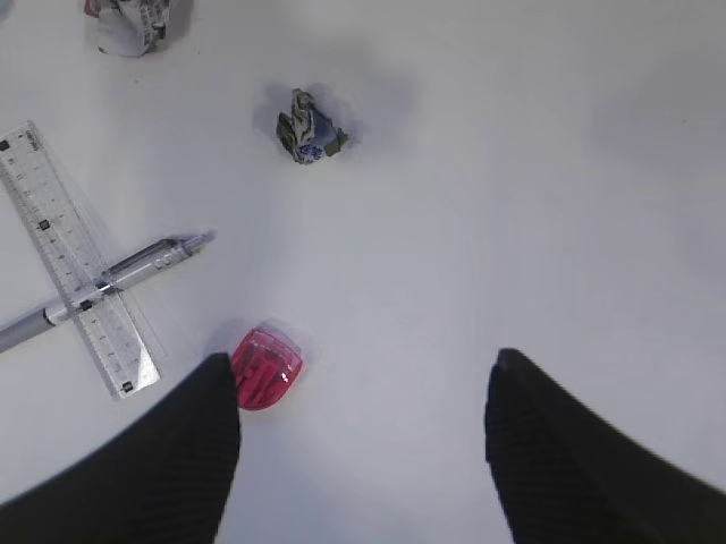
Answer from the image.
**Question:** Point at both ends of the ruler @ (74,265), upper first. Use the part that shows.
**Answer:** (4,129) and (138,390)

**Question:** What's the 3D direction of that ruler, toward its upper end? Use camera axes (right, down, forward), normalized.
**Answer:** [-0.43, -0.90, -0.10]

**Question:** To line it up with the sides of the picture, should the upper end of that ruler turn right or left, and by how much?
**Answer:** Turn it right by 27°.

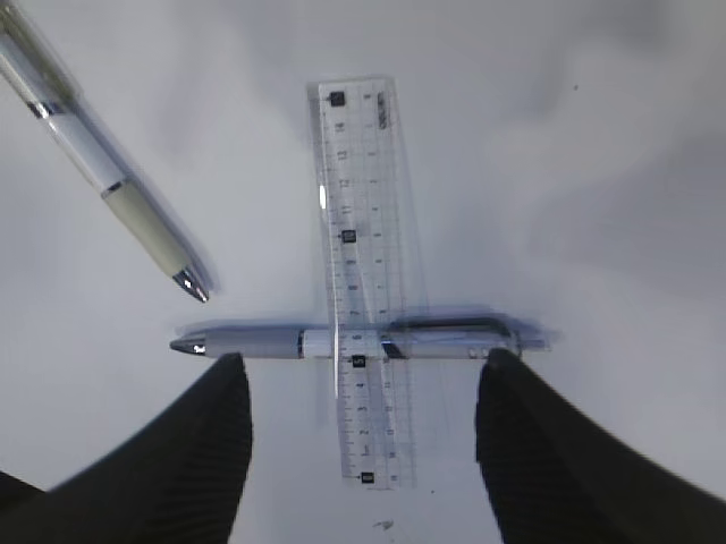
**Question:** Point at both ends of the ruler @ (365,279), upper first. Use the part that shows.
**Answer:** (357,78) and (373,490)

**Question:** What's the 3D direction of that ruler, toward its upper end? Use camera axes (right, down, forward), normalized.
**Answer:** [-0.04, -0.97, -0.26]

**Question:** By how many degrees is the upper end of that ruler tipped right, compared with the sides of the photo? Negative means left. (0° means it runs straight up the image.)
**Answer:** -2

